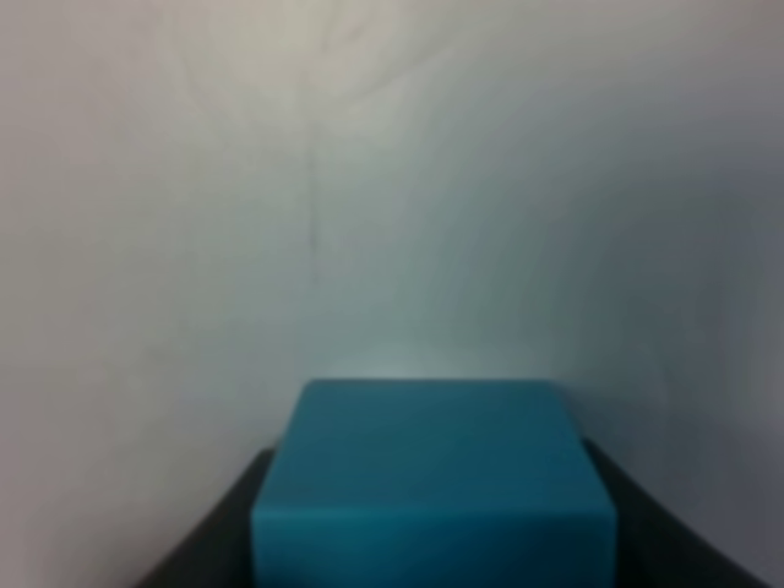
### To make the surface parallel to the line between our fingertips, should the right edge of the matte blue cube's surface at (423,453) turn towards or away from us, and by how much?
turn it 1° away from us

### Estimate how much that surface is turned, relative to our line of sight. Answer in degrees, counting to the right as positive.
2

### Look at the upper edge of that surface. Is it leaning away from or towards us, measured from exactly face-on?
away

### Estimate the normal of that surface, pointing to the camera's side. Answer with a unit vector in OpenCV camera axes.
x=0.00, y=-0.92, z=-0.38

